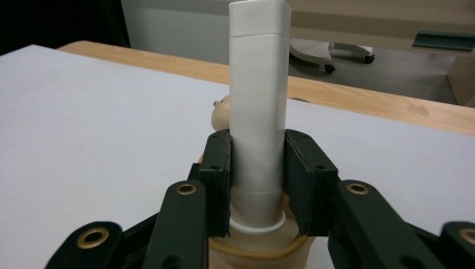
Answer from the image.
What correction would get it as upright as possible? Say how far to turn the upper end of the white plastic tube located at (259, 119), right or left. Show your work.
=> Ends: upper (261, 0); lower (257, 233)
Axis, lower to upper (right, down, forward): x=-0.01, y=-0.97, z=-0.25
Up: x=-0.04, y=-0.76, z=-0.65
Result: 0 degrees.
